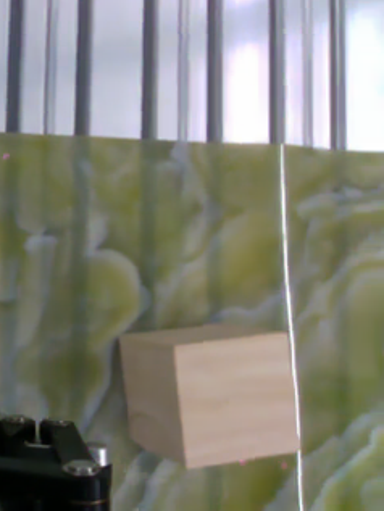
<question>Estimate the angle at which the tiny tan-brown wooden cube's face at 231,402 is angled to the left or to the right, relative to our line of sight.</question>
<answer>32 degrees to the right.</answer>
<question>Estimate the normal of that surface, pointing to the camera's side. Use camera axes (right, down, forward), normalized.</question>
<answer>(0.49, -0.03, -0.87)</answer>
